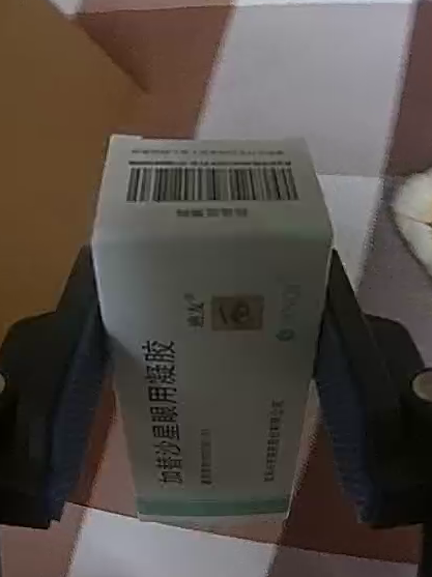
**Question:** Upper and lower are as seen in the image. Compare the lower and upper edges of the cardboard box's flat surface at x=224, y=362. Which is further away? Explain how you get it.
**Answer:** Normal (right, down, forward): (0.03, 0.66, -0.75)
Result: Lower

